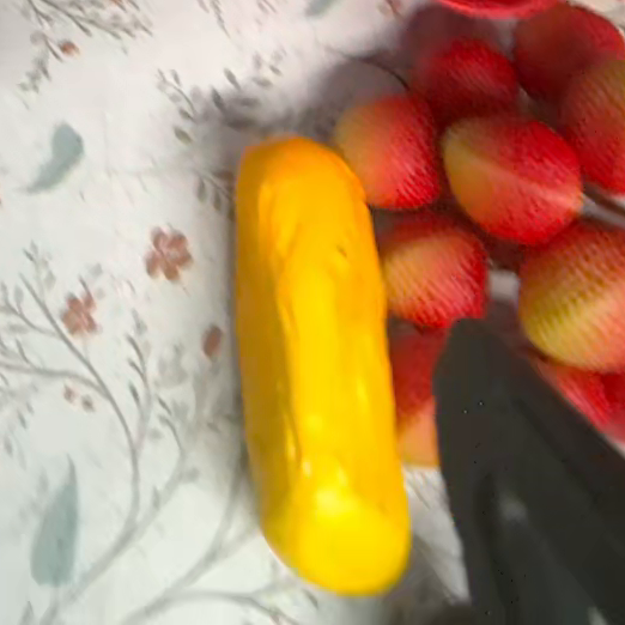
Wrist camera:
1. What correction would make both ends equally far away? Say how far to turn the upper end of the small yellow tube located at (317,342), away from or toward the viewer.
turn it away from the viewer by 3 deg
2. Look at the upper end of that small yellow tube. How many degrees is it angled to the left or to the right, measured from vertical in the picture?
to the left by 4 deg
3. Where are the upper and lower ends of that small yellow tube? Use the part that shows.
(302,137) and (335,593)
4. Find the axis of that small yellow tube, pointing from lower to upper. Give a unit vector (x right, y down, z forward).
(-0.02, -1.00, -0.03)
